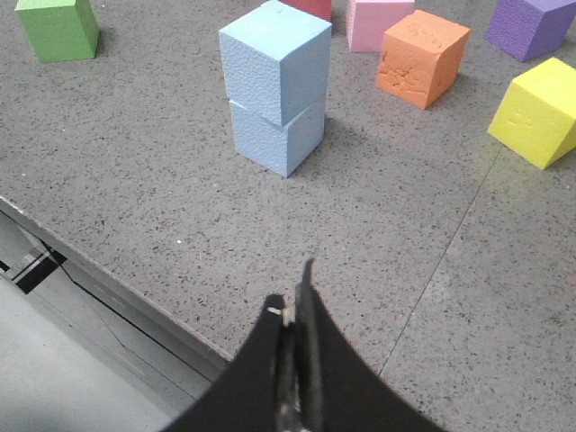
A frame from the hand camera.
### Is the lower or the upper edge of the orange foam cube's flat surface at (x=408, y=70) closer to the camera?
upper

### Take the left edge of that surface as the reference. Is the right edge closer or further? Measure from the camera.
closer

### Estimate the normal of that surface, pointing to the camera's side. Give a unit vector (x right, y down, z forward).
x=-0.67, y=0.61, z=-0.42

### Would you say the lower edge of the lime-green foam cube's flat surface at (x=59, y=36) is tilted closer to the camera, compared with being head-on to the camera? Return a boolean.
false

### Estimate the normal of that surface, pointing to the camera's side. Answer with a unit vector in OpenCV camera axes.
x=0.15, y=0.78, z=-0.61

